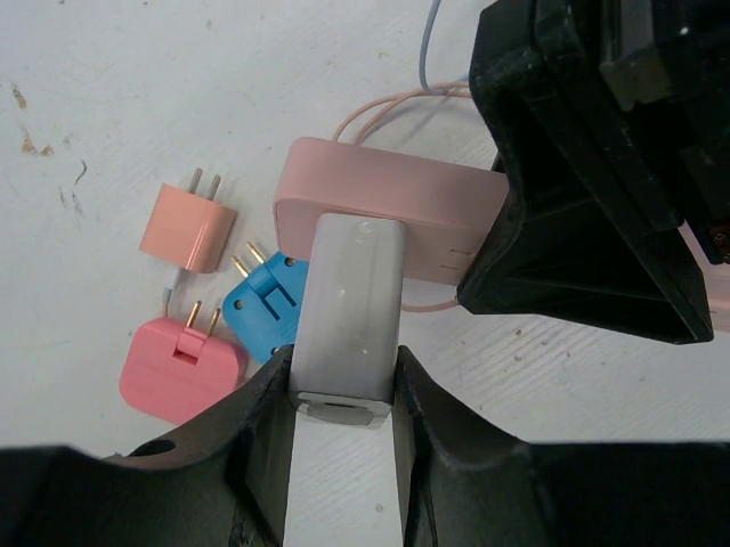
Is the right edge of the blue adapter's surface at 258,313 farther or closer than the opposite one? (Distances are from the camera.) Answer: closer
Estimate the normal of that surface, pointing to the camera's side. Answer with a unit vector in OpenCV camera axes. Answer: [-0.09, -0.07, -0.99]
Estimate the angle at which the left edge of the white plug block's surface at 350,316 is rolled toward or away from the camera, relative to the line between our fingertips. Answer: toward the camera by 2°
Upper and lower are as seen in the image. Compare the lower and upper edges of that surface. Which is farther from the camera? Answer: the upper edge
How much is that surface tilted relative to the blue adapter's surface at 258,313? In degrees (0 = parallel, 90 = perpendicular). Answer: 24°
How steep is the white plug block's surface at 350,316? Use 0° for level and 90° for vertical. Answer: 26°
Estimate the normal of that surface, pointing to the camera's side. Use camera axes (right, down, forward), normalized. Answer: [0.03, -0.45, -0.89]
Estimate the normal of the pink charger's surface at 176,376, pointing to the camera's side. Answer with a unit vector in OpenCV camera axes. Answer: [-0.06, 0.04, -1.00]
